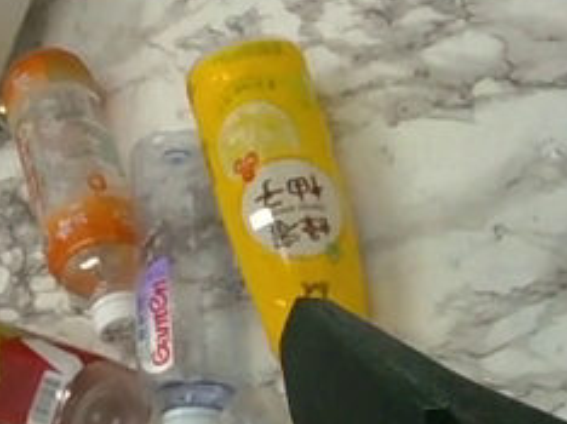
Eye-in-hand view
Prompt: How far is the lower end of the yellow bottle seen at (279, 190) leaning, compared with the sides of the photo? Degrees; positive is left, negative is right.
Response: -17

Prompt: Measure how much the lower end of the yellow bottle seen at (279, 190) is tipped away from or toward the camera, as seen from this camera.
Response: toward by 25°

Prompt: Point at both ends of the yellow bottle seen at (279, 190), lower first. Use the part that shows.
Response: (324, 340) and (235, 43)

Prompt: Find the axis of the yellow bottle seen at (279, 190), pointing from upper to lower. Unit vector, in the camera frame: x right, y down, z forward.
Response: (0.25, 0.88, -0.40)

